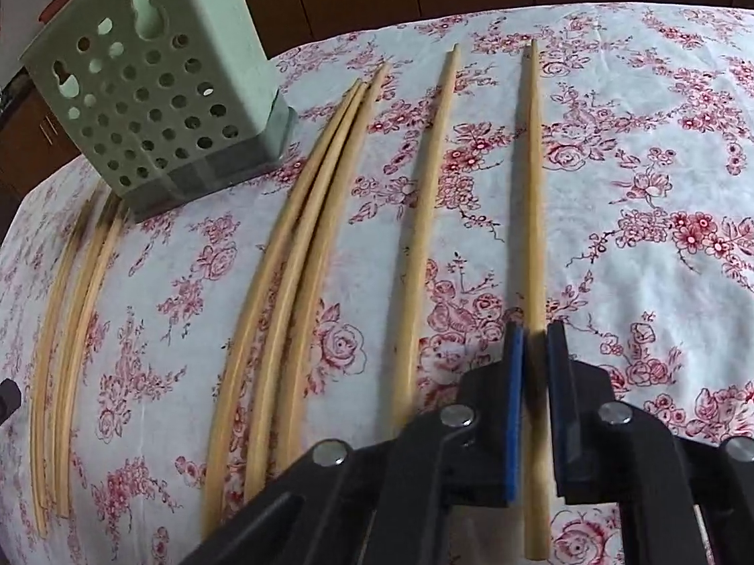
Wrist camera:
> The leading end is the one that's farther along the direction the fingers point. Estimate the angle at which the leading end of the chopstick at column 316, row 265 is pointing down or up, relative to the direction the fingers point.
up by 37 deg
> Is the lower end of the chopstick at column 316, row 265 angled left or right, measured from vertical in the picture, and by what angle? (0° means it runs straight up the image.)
left by 14 deg
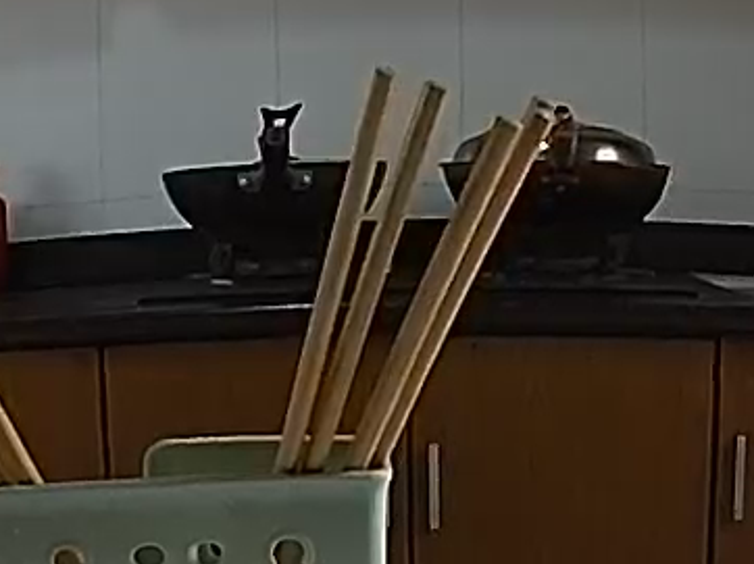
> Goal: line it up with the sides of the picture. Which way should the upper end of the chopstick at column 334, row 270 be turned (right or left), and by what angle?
turn it left by 14 deg
